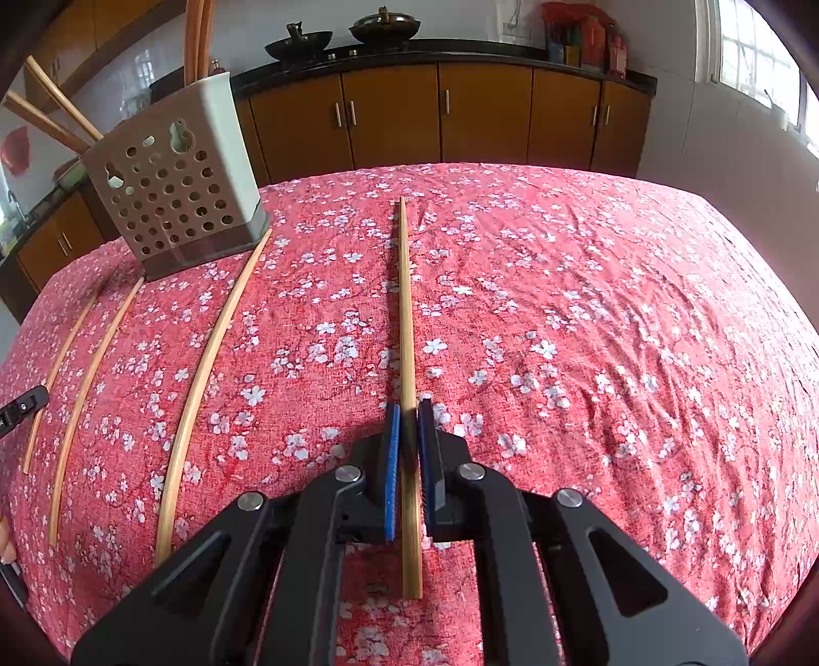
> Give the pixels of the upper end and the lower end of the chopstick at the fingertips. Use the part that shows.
403,196 and 413,598
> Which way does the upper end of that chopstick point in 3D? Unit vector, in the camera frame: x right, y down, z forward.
(-0.02, -0.76, 0.64)
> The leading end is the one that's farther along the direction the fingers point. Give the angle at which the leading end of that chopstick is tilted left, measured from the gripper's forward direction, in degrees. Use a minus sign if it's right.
2
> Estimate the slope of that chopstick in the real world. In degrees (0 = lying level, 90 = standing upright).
0°.
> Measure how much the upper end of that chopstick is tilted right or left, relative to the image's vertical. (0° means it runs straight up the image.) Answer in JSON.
{"direction": "left", "degrees": 1}
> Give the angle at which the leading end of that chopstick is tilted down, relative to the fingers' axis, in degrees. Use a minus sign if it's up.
-35
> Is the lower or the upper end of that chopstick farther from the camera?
The upper end.
